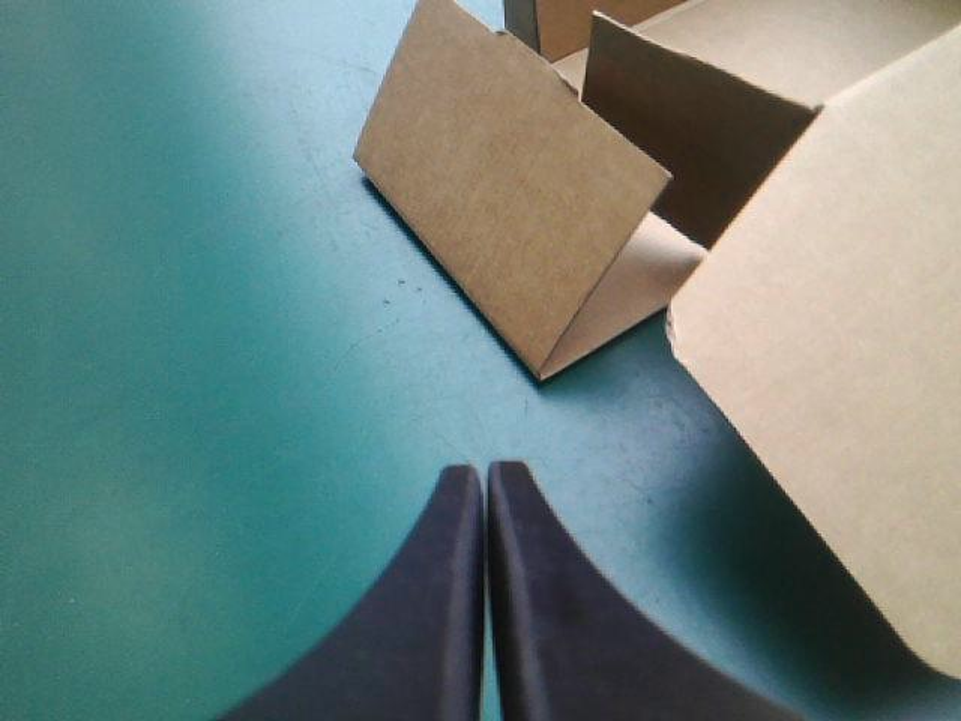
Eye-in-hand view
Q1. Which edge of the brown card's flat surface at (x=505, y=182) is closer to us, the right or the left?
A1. right

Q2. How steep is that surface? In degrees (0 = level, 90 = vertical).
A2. 53 degrees

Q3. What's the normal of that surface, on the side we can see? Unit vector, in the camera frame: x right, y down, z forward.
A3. [-0.73, 0.09, -0.68]

